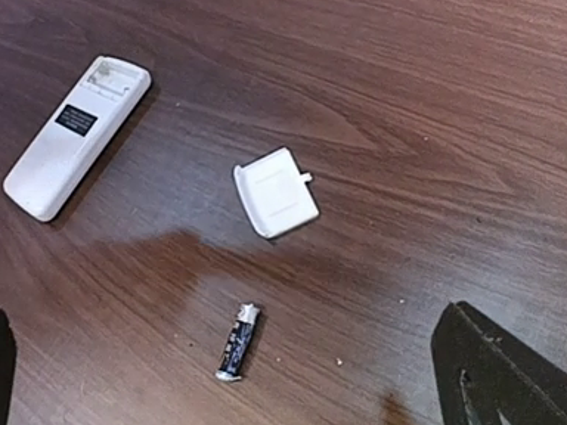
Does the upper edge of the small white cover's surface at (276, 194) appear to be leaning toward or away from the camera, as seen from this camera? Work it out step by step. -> Normal (right, down, forward): x=-0.20, y=-0.39, z=-0.90
Result: away
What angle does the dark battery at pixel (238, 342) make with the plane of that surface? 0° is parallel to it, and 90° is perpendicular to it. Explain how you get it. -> Ends: upper (252, 304); lower (224, 381)
Axis, lower to upper (right, down, forward): x=0.27, y=-0.91, z=0.31
Other normal: x=-0.20, y=-0.39, z=-0.90
Result: 1 degree
